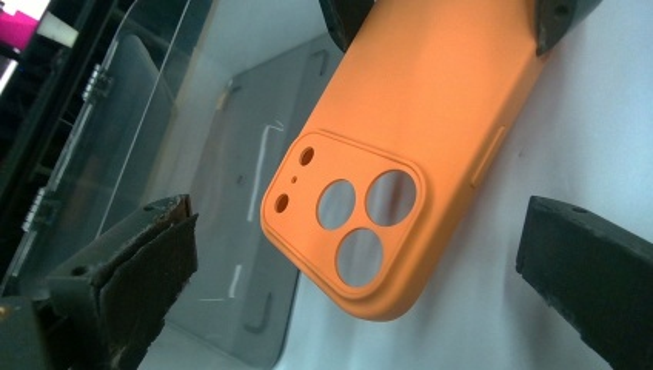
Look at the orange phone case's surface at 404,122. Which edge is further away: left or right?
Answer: the left edge
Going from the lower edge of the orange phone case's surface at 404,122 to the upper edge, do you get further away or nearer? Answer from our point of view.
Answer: further away
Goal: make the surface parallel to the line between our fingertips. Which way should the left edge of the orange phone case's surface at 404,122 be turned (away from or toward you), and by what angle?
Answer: turn it toward me by 37 degrees
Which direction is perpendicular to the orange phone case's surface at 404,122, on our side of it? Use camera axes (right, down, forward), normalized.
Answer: (-0.60, -0.39, -0.70)
